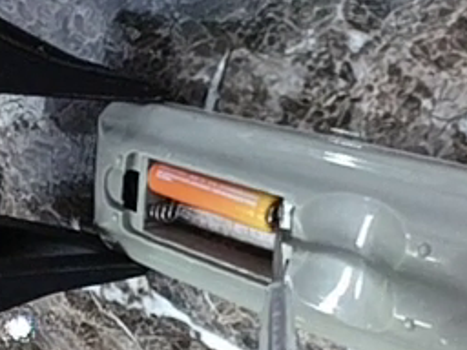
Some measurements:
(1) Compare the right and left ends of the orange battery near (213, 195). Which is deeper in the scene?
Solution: Left.
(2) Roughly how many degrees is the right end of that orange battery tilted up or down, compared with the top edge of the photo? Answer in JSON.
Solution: {"direction": "down", "degrees": 17}
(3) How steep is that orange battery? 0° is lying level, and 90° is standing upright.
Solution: 1°.
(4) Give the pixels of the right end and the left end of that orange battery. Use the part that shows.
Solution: (279, 215) and (148, 175)
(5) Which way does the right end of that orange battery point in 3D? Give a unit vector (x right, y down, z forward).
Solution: x=0.78, y=0.21, z=-0.59
